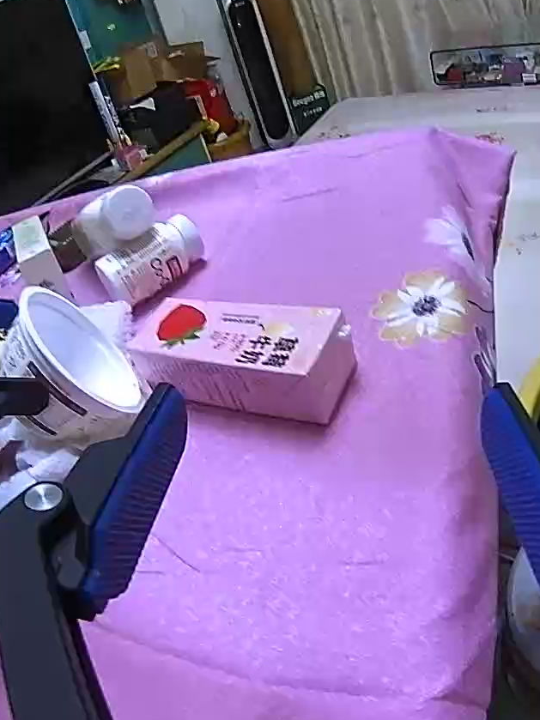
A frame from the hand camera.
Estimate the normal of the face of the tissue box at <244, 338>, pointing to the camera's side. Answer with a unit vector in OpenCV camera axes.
x=-0.28, y=-0.72, z=-0.63
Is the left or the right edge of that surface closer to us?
right
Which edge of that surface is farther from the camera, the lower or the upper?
upper
